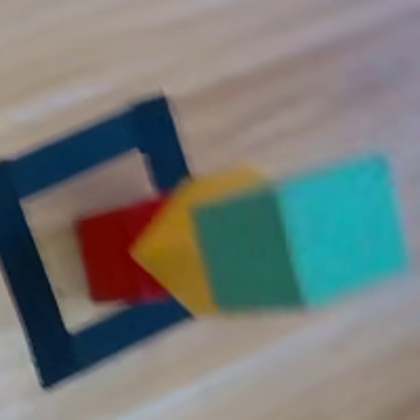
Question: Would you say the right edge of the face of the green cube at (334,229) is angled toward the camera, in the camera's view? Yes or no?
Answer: no

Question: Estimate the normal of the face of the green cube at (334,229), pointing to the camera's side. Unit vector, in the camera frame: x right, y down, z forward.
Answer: (0.54, -0.07, -0.84)

